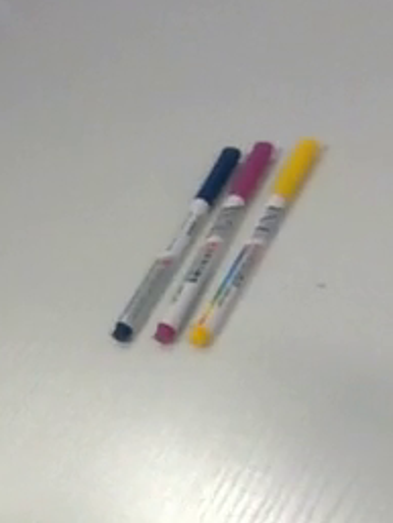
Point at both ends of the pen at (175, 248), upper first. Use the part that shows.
(236, 148) and (119, 341)
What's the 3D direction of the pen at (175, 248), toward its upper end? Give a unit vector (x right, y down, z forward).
[0.43, -0.75, 0.51]
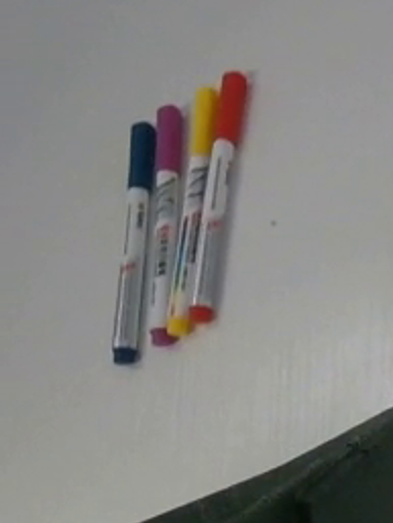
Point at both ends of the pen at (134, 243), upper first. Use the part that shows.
(145, 122) and (123, 363)
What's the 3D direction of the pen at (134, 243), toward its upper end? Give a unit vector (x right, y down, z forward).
[0.07, -0.93, 0.37]
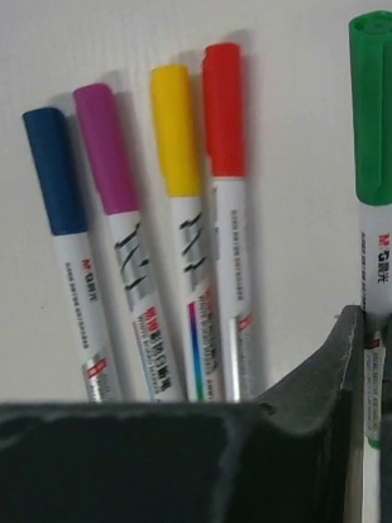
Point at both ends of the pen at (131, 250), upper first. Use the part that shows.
(89, 84) and (171, 403)
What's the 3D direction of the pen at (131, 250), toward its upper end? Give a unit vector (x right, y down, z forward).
[-0.22, -0.97, -0.08]
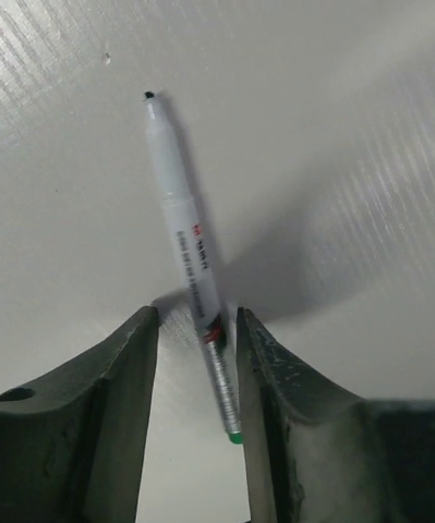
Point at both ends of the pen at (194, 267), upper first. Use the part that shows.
(149, 91) and (238, 443)
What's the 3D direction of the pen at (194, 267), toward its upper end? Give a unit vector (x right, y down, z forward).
[-0.21, -0.90, -0.38]
